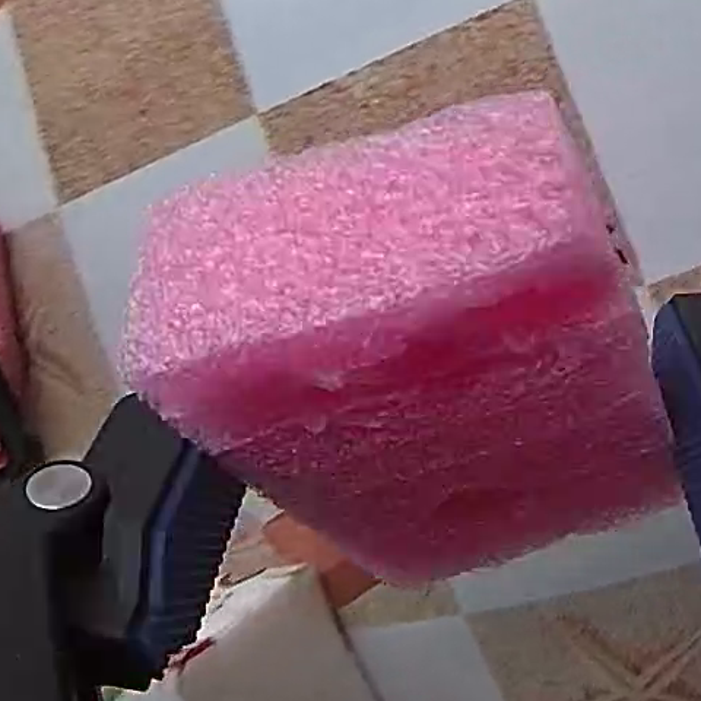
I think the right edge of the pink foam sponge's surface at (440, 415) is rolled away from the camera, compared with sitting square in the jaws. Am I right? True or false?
True.
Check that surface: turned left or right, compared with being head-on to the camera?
Right.
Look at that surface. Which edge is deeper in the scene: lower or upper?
The lower edge.
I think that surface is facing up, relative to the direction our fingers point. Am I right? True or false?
False.
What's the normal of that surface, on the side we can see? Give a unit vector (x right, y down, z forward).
[0.12, 0.80, -0.59]
